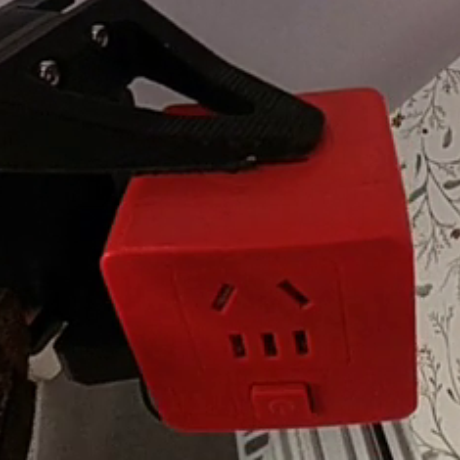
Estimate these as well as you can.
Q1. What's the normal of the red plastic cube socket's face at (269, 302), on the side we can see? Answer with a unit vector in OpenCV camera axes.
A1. [-0.11, 0.61, -0.78]

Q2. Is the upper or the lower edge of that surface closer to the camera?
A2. The upper edge.

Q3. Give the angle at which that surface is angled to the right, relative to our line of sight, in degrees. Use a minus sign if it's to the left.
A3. -4

